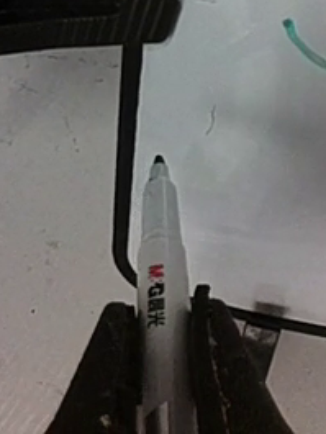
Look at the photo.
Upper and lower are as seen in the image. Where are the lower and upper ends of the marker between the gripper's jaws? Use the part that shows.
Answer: 166,433 and 160,156
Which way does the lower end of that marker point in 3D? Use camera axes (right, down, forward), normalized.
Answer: x=0.01, y=0.59, z=-0.81
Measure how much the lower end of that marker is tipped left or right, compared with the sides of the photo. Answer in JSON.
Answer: {"direction": "right", "degrees": 1}
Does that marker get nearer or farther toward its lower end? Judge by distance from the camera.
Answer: nearer
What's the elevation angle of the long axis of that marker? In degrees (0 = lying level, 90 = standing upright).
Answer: 35°
